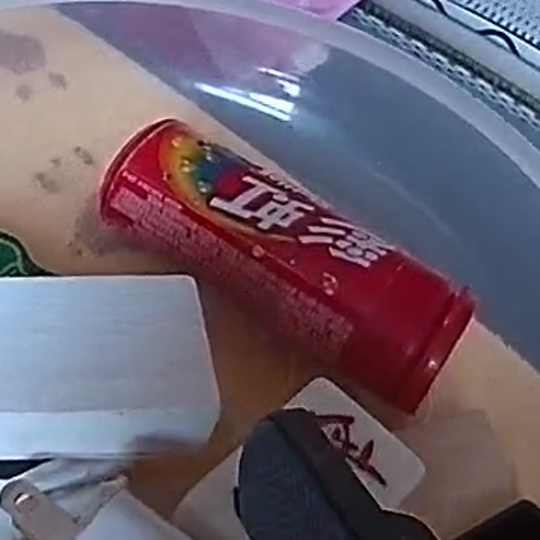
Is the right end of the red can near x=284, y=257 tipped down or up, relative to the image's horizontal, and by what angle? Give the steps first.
Ends: right x=445, y=365; left x=119, y=150
Result: 33 deg down
